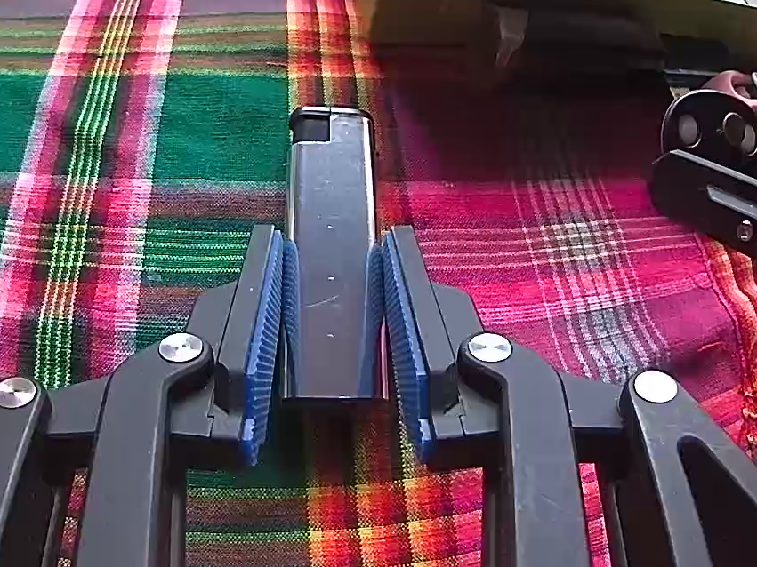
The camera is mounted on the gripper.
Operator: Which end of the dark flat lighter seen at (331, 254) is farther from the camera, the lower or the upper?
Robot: the upper end
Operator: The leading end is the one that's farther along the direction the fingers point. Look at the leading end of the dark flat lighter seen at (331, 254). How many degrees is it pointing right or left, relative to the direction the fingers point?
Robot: left by 2 deg
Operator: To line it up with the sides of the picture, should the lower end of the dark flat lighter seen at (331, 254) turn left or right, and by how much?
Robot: turn it left by 2 deg
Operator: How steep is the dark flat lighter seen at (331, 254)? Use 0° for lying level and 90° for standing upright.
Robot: 3 deg
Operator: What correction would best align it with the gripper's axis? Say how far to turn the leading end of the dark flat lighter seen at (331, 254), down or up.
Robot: turn it down by 32 deg
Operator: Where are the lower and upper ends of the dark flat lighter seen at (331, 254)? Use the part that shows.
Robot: (337, 402) and (325, 105)
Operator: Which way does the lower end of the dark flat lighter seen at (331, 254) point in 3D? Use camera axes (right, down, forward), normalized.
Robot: (0.08, 0.91, -0.40)
